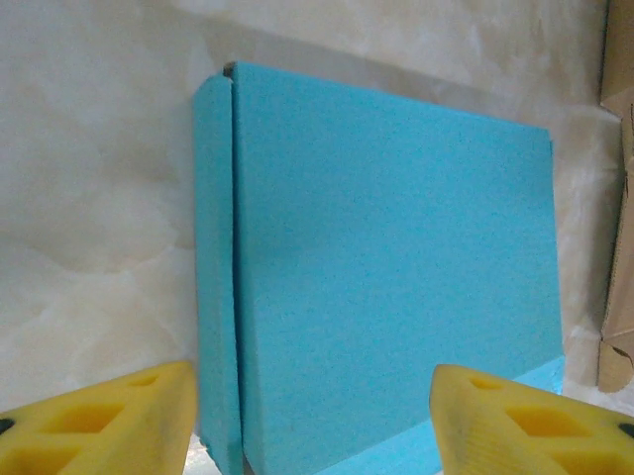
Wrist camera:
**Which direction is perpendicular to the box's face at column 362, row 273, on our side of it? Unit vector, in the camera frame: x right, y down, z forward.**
[0.57, -0.02, -0.82]

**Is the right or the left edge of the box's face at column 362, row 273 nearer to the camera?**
The left edge.

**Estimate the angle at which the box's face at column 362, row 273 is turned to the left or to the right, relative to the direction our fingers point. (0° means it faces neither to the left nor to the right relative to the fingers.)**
37 degrees to the right.

